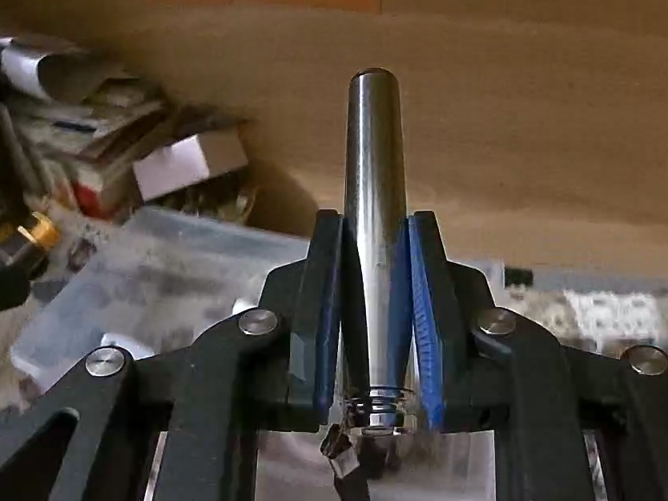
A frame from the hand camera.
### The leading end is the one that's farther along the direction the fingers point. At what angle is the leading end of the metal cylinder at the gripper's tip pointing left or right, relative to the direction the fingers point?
Left by 1°.

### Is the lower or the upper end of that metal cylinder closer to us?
The lower end.

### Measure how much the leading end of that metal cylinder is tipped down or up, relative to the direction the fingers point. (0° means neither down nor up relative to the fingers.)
Up by 32°.

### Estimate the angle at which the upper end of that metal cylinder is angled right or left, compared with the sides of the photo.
Left by 1°.

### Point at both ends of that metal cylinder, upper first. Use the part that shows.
column 372, row 69 and column 380, row 434

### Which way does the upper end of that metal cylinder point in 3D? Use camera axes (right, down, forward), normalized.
[0.03, -0.89, 0.45]

